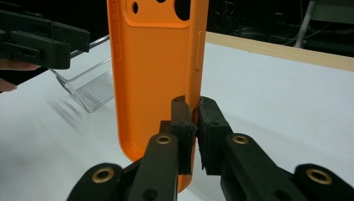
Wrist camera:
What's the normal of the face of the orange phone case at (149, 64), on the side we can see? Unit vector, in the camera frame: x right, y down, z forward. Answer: [-0.57, 0.25, -0.79]
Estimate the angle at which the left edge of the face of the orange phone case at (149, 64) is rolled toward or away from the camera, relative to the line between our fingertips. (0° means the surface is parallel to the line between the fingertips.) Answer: Away by 35 degrees.
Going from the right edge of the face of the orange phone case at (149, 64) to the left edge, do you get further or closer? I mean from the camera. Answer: Further.
